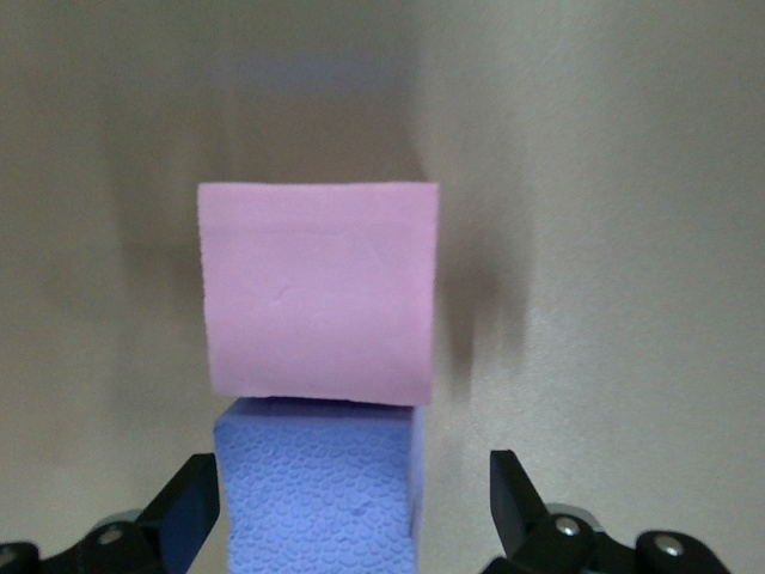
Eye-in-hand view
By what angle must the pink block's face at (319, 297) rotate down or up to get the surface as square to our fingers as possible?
Turn it 3 degrees up.

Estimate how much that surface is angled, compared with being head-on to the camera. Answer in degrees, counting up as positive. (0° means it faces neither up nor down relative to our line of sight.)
-11

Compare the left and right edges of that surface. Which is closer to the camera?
Right.

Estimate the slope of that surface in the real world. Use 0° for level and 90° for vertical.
1 degree.

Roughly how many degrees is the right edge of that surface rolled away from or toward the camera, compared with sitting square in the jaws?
6 degrees toward.

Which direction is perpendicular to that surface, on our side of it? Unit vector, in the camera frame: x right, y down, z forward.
x=-0.10, y=0.16, z=-0.98

